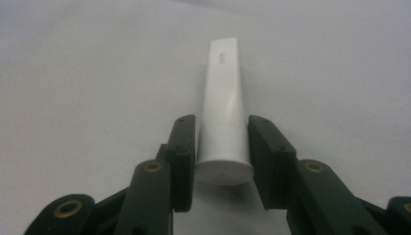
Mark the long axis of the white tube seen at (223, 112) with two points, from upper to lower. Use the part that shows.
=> (224, 39) and (222, 184)
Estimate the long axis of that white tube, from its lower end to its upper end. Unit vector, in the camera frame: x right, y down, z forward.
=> (0.06, -0.81, 0.58)
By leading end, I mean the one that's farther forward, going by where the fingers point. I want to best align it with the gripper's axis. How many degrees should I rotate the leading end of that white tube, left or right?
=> Turn it 5 degrees left.
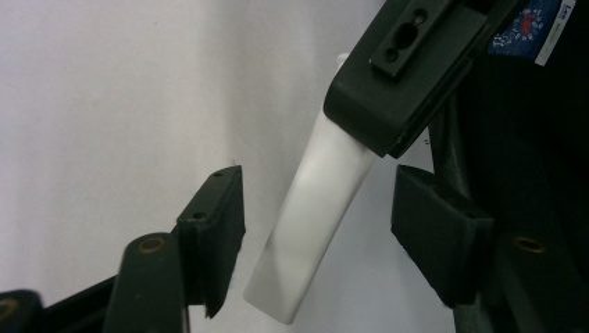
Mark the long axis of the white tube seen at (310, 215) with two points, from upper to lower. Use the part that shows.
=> (352, 124) and (265, 313)
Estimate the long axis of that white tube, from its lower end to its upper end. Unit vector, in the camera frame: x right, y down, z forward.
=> (0.39, -0.90, -0.21)
